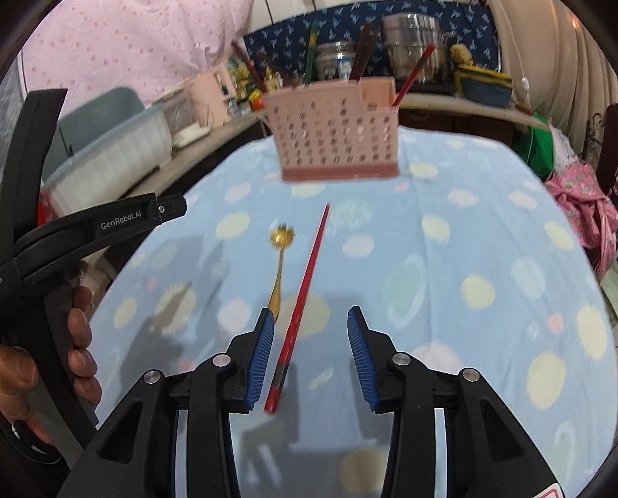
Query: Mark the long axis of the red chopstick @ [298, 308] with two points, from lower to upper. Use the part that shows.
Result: [269, 412] and [328, 203]
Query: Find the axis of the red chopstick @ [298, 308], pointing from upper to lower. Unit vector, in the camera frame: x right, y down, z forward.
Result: x=-0.21, y=0.70, z=-0.69
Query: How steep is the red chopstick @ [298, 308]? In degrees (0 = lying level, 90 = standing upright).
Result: 1°
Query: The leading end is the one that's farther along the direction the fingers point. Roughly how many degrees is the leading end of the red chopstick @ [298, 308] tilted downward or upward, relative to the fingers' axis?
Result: up by 32°
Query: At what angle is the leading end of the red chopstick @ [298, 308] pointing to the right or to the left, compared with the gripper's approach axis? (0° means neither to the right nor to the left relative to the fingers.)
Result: right by 14°
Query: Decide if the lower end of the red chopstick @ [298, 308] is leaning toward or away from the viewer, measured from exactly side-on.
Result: toward
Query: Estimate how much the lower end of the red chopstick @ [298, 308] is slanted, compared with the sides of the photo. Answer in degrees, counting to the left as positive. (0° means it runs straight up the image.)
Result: 16
